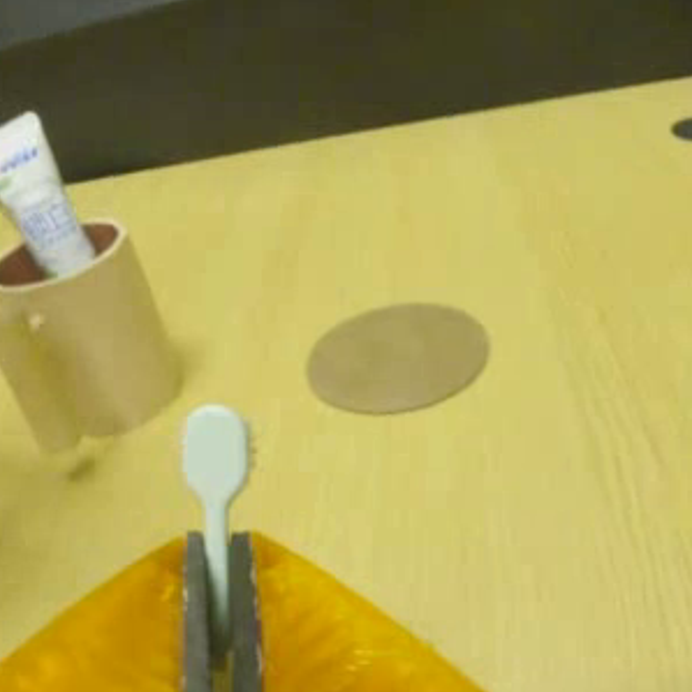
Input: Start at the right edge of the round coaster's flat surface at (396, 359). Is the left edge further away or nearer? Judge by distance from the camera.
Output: further away
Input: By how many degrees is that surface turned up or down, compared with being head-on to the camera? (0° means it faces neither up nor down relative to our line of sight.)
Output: 51° up
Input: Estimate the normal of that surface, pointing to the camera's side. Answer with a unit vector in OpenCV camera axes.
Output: (-0.20, -0.79, -0.59)
